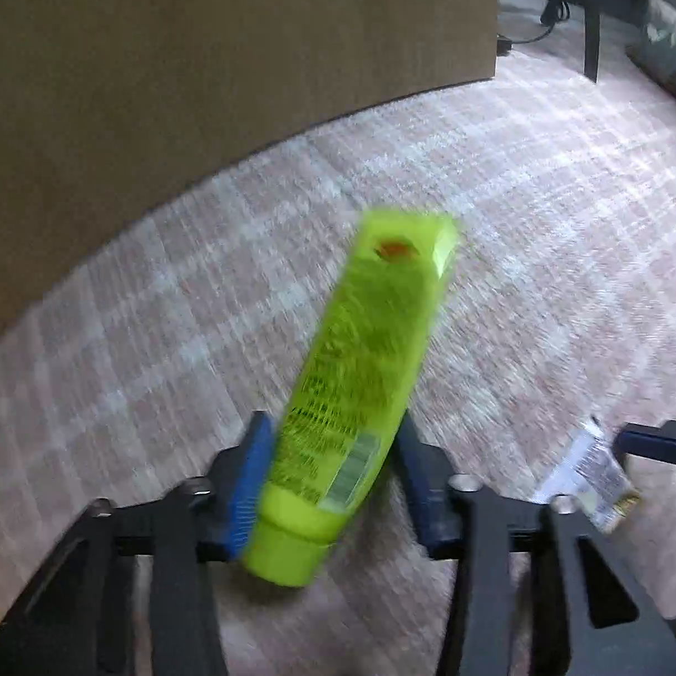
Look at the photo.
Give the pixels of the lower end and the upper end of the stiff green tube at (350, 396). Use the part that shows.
(275, 583) and (416, 204)
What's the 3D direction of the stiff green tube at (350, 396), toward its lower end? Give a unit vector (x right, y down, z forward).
x=-0.34, y=0.93, z=-0.14
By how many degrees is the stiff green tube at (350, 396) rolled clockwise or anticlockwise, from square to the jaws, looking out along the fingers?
22° clockwise
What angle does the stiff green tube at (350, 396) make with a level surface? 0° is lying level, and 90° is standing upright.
4°
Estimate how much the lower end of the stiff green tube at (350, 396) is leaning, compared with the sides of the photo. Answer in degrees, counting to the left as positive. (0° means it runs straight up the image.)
20
